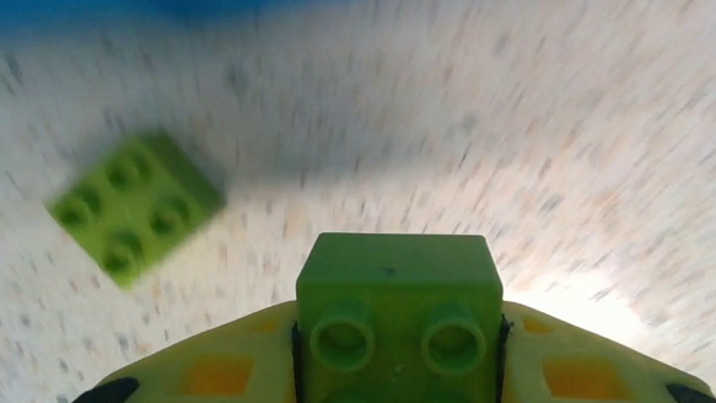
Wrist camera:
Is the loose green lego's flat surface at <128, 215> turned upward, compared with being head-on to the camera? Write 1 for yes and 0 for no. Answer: 0
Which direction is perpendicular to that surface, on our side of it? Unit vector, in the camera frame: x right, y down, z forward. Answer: (0.03, 0.21, -0.98)
